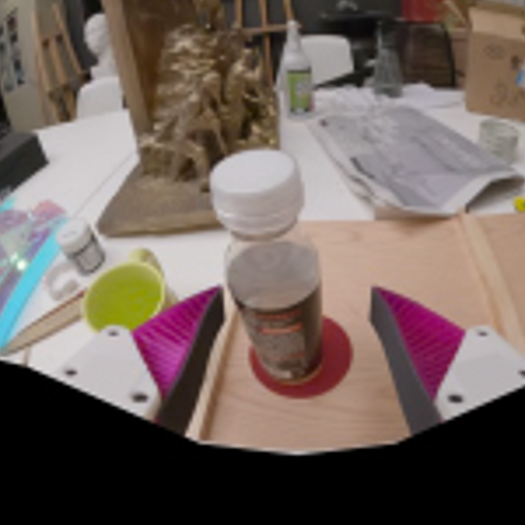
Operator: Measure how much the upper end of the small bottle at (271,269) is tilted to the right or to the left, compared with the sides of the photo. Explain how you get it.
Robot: Ends: upper (252,151); lower (295,383)
Result: To the left by 10 degrees
